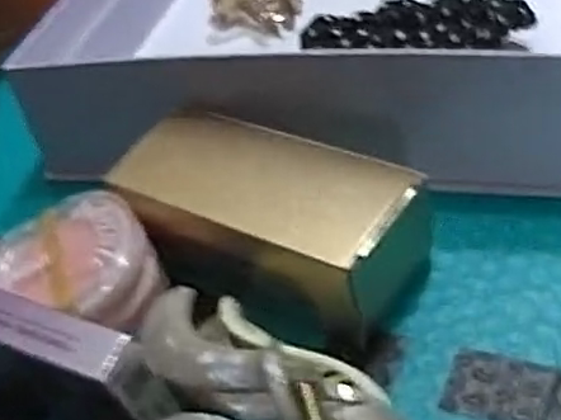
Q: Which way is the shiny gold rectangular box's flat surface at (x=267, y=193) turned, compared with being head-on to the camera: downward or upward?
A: Up
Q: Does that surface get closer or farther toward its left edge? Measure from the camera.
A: Farther
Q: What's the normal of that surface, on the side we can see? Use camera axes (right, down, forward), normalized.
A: x=-0.22, y=-0.69, z=-0.69
